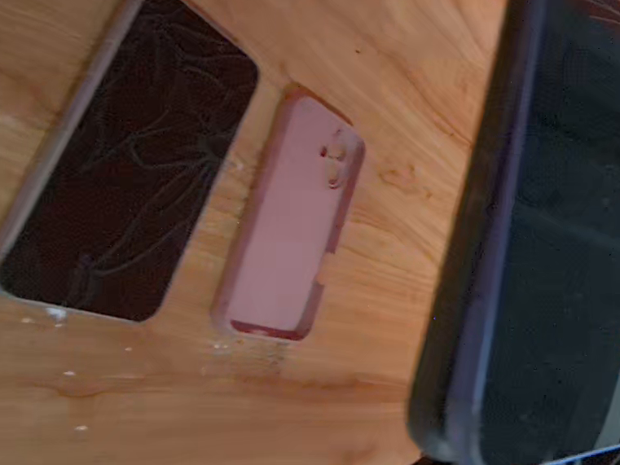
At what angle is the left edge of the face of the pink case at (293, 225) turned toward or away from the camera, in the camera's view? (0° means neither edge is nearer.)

51° toward

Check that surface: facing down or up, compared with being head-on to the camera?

down

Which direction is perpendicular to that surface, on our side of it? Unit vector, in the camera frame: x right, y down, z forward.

(0.78, 0.13, -0.61)

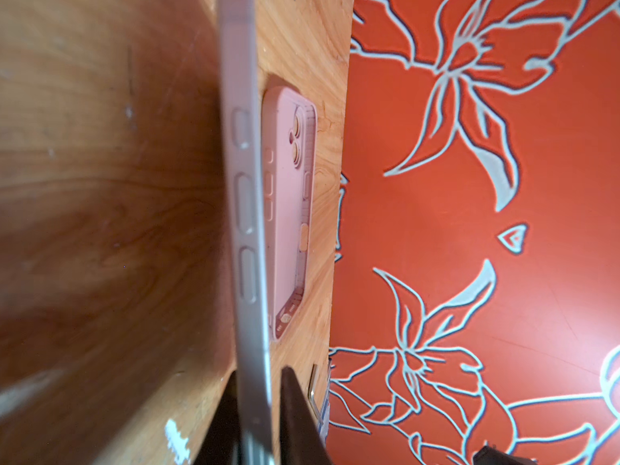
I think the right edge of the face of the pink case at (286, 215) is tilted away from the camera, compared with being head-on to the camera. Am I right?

yes

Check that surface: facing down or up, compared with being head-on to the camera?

down

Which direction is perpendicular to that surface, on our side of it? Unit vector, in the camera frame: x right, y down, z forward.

(0.96, 0.13, -0.26)

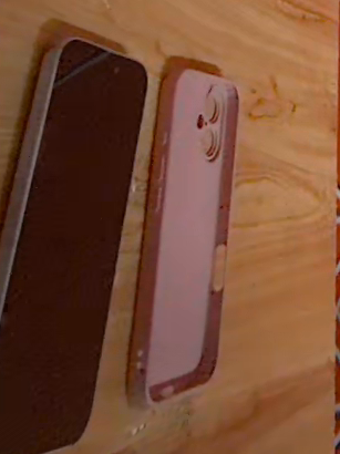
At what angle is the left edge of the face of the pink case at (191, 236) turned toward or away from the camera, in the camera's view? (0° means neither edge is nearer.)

64° toward

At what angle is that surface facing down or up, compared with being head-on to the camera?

2° down

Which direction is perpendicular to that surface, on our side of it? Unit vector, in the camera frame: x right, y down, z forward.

(0.88, 0.02, -0.47)

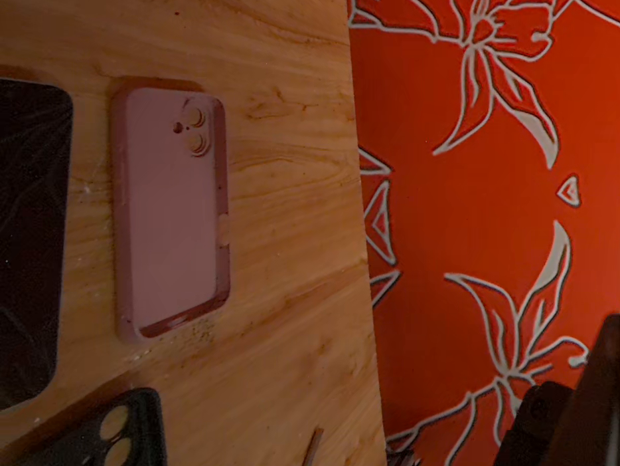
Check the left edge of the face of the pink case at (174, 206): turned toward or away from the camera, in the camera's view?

toward

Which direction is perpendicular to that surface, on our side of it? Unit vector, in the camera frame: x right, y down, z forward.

(0.87, -0.07, -0.49)

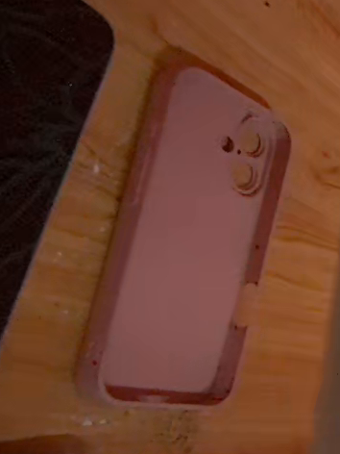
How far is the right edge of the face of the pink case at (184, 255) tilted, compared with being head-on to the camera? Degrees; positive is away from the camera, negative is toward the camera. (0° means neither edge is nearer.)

51

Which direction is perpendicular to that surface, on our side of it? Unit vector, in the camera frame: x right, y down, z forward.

(0.76, 0.06, -0.64)

